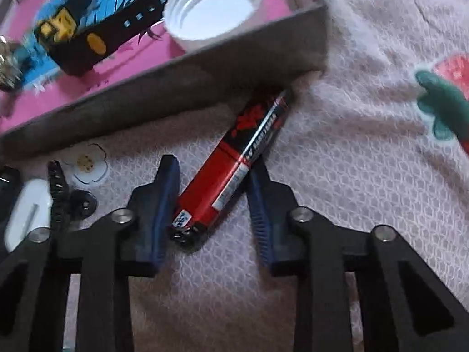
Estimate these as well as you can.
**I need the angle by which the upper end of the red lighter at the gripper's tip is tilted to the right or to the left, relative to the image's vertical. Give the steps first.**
Ends: upper x=282, y=83; lower x=173, y=241
Result: right by 35 degrees

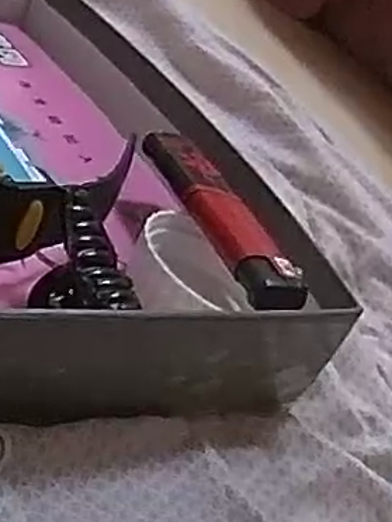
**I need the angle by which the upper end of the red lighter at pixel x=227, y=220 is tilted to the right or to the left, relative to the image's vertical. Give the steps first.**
Ends: upper x=152, y=129; lower x=296, y=316
Result: left by 38 degrees

